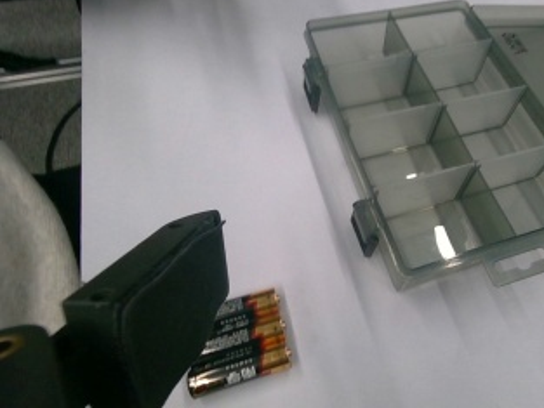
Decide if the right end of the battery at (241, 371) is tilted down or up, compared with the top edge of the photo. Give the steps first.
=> Ends: right (290, 356); left (188, 387)
Result: up
